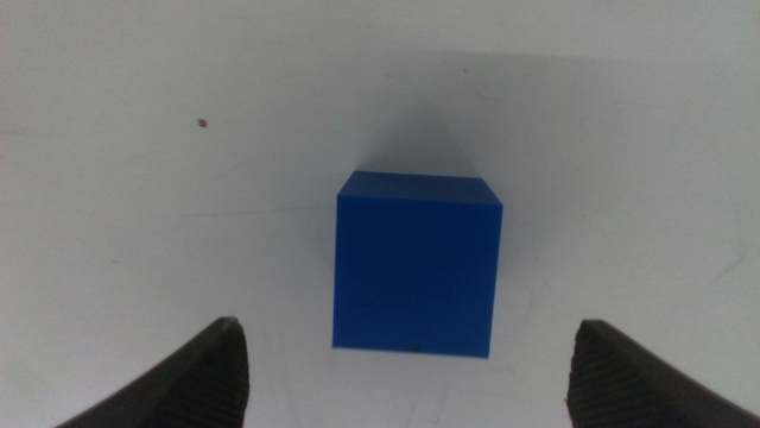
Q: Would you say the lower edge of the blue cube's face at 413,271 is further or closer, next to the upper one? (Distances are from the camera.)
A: further
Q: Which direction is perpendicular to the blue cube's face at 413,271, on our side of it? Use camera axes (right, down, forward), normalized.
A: [-0.06, 0.17, -0.98]
